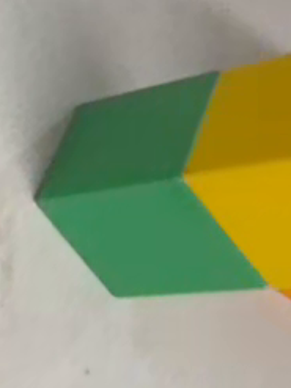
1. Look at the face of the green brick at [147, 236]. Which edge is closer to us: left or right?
the right edge
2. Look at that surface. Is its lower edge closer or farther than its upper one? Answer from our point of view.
farther
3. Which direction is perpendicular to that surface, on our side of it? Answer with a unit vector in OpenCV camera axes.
(-0.29, 0.72, -0.63)
